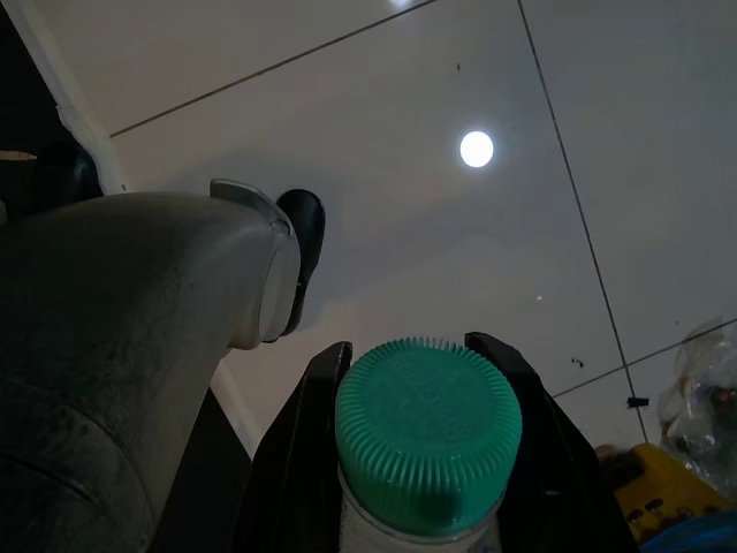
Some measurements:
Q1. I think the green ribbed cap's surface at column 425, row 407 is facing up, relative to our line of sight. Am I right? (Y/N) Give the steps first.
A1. Normal (right, down, forward): (0.01, -0.76, -0.65)
Result: Y

